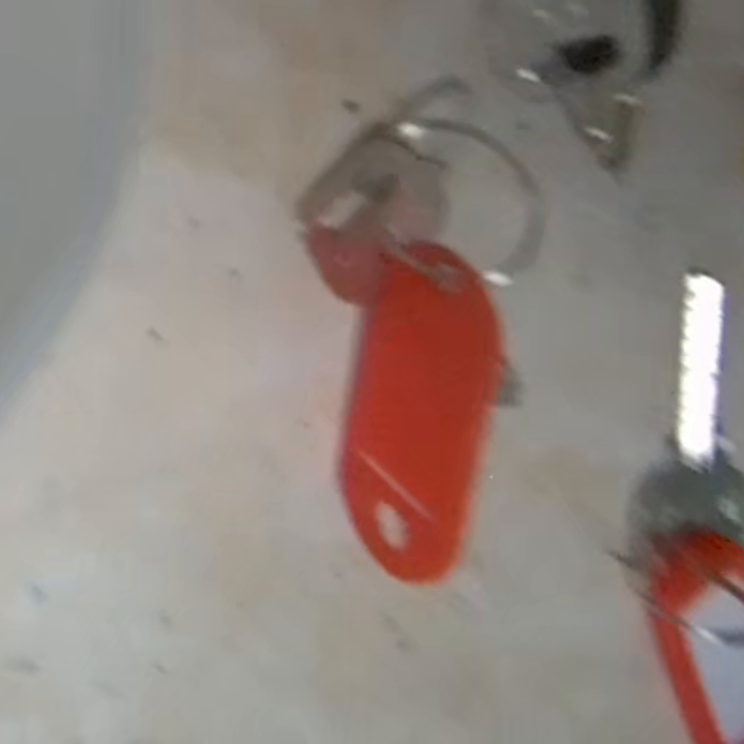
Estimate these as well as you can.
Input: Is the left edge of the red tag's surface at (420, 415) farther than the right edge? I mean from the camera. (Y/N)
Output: N
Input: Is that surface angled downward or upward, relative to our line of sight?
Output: Down
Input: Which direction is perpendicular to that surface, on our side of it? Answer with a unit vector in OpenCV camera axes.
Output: (0.57, 0.44, -0.70)
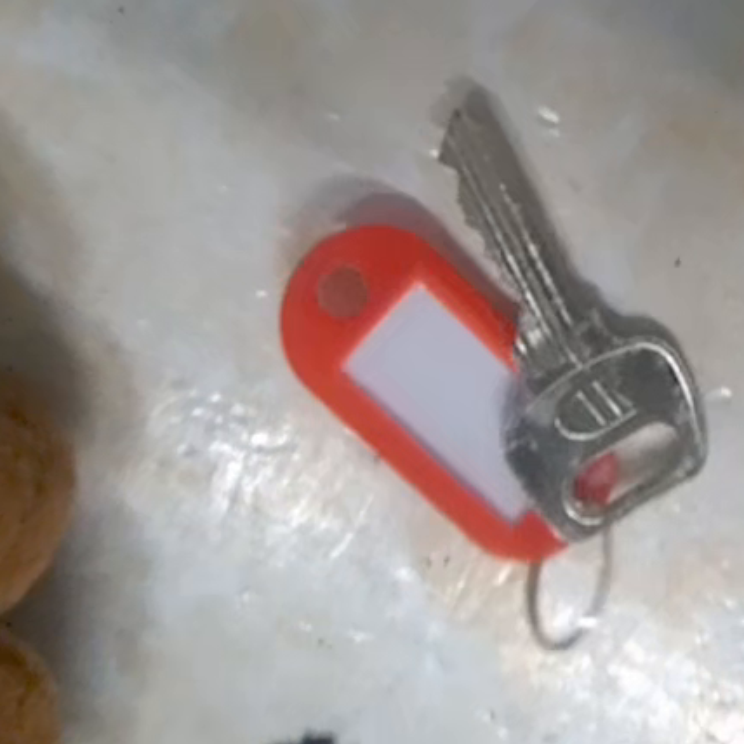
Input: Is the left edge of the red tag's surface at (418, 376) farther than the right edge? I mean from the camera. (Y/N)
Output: Y
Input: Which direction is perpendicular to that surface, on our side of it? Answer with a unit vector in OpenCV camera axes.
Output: (-0.19, 0.34, -0.92)
